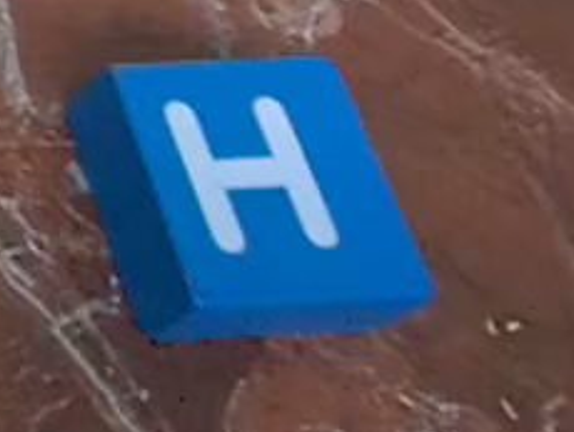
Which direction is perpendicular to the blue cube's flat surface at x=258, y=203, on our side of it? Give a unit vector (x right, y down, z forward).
[0.46, -0.33, -0.82]
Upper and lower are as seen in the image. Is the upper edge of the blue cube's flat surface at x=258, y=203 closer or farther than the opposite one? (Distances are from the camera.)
Farther.
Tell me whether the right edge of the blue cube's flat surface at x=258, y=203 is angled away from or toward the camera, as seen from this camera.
Away from the camera.
